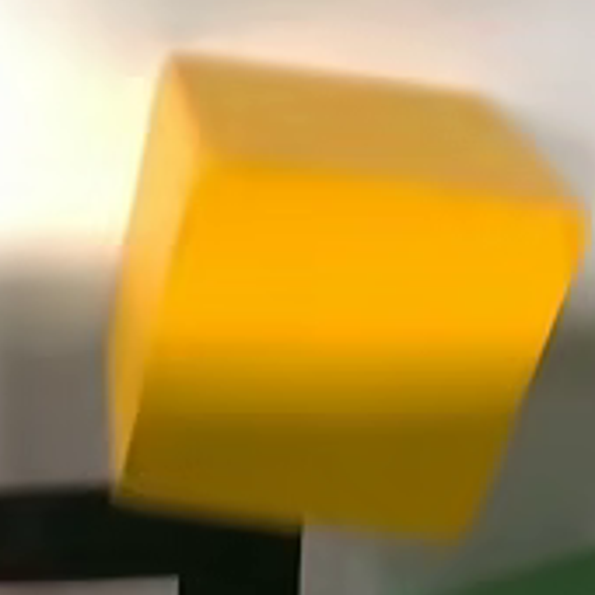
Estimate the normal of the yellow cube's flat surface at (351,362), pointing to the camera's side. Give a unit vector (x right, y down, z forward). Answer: [0.15, 0.43, -0.89]
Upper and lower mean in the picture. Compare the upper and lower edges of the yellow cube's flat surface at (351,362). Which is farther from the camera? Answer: Lower
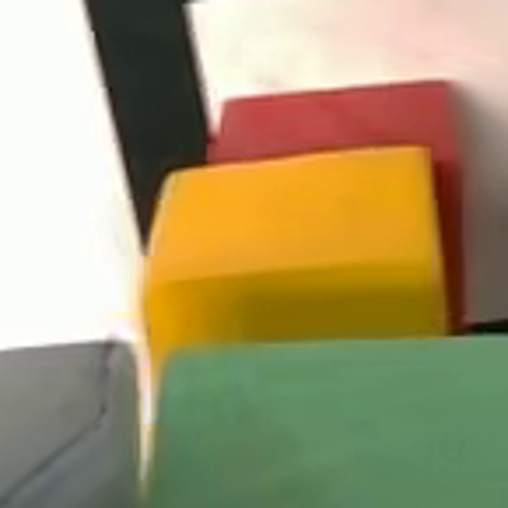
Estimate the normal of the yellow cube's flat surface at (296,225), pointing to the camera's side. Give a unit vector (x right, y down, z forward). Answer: [-0.11, -0.88, -0.47]
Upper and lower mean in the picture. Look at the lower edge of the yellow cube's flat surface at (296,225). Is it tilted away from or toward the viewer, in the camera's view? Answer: Toward
